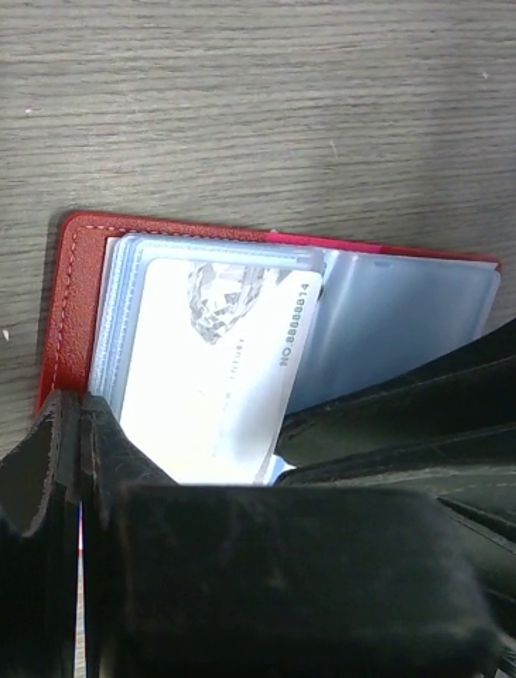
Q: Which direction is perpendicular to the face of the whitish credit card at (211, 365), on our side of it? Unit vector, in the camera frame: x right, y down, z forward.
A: x=0.53, y=0.32, z=-0.78
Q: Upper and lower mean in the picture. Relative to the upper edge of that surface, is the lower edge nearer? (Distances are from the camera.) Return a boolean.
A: False
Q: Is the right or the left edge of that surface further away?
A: The right edge.
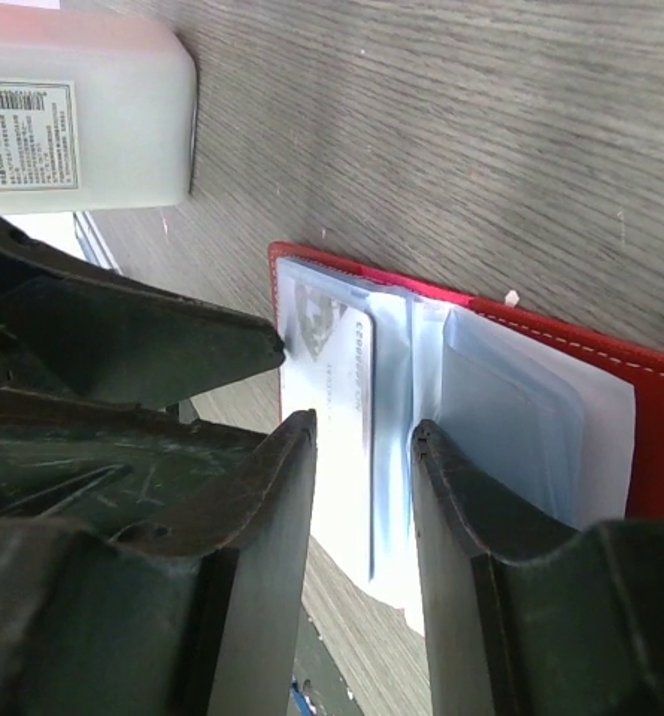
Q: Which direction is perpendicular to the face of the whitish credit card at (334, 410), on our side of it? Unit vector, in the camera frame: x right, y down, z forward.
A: x=-0.87, y=0.19, z=-0.46
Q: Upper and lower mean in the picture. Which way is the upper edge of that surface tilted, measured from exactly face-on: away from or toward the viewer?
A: Toward the viewer.
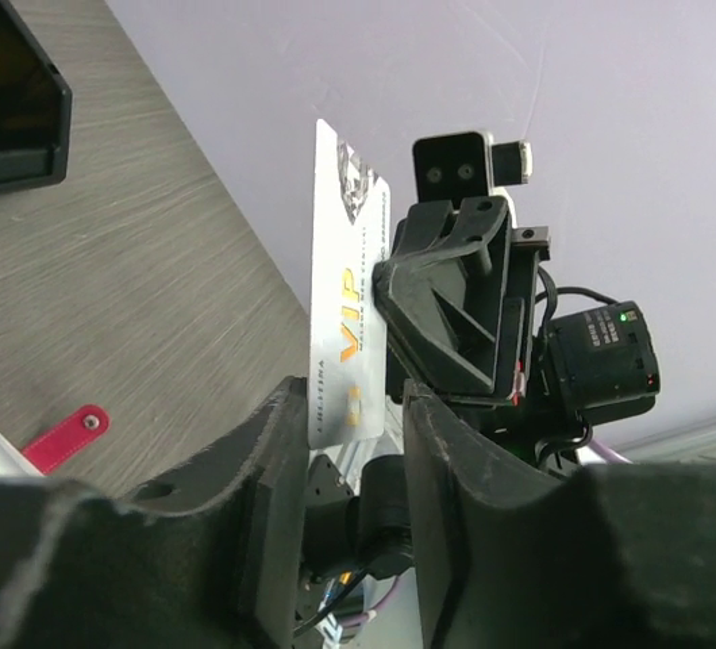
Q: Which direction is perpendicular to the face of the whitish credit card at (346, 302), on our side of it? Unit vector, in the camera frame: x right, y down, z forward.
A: x=0.92, y=-0.03, z=-0.40
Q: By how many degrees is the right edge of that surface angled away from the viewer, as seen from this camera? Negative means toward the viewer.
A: 65
